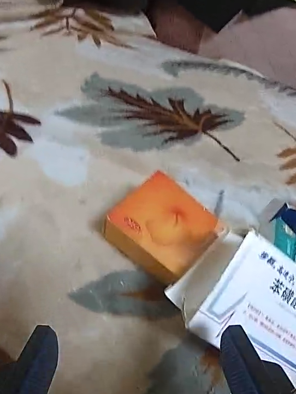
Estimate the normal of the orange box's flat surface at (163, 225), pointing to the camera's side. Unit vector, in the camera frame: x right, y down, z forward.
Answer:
x=0.23, y=-0.54, z=-0.81
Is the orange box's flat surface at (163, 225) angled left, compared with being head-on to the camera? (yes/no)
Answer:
No
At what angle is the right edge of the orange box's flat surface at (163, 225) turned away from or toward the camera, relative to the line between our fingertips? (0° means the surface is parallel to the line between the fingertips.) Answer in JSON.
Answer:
{"direction": "away", "degrees": 11}
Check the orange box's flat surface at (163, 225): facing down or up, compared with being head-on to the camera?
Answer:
Up
